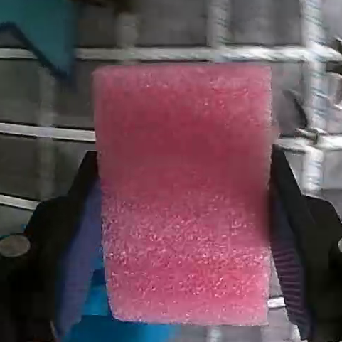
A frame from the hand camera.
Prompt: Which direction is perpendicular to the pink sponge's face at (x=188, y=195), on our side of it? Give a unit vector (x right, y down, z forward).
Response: x=-0.13, y=0.22, z=-0.97

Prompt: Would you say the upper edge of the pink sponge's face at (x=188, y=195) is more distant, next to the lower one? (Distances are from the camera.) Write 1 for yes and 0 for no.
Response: 0

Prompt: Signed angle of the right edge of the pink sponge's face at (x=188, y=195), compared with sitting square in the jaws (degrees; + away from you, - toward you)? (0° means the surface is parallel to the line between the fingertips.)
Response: -6

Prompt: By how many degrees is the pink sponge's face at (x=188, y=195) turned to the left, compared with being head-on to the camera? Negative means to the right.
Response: 5

